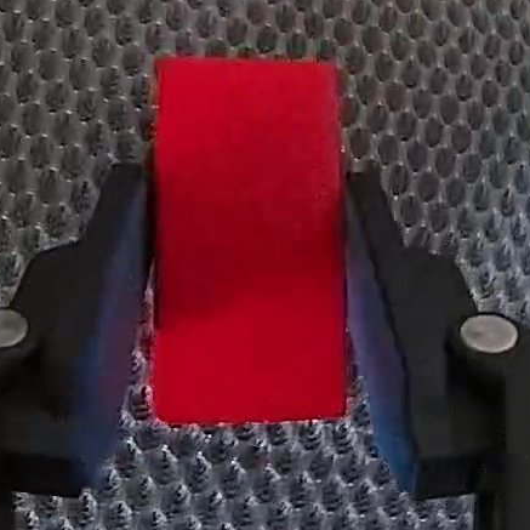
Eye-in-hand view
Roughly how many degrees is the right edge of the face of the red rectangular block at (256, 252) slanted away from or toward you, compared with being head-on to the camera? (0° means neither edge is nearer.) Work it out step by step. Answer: Normal (right, down, forward): [0.07, 0.02, -1.00]
Result: 3° away
